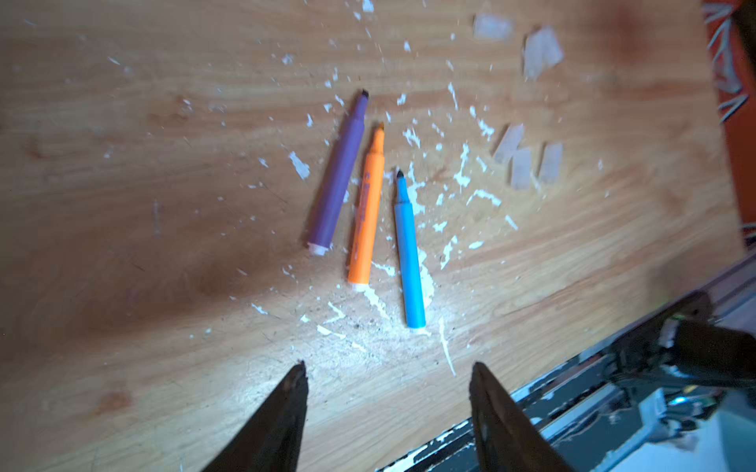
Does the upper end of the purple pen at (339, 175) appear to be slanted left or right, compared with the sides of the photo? right
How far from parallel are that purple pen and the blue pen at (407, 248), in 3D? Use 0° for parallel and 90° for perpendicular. 23 degrees
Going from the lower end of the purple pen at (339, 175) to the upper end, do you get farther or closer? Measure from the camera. farther
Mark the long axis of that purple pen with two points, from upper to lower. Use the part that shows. (364, 90) and (315, 255)
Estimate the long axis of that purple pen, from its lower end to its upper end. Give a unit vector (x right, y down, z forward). x=0.28, y=-0.96, z=0.09
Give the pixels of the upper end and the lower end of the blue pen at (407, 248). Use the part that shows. (399, 170) and (416, 329)
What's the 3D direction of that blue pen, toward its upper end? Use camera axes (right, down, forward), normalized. x=-0.11, y=-0.99, z=0.00
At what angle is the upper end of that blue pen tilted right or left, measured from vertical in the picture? left by 6 degrees
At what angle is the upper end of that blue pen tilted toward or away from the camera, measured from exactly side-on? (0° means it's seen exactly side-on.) toward by 4 degrees
